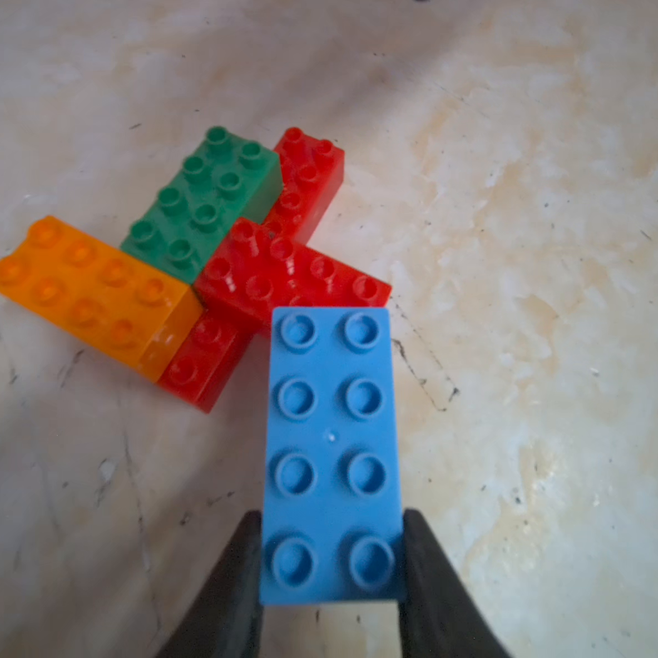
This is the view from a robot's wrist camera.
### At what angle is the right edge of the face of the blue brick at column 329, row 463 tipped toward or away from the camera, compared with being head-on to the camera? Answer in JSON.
{"direction": "none", "degrees": 0}

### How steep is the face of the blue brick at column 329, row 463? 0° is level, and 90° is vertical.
3°

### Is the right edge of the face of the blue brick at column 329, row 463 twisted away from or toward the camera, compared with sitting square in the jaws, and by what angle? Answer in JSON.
{"direction": "none", "degrees": 0}

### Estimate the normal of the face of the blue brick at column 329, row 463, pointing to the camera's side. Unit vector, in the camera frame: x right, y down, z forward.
x=0.00, y=-0.32, z=-0.95

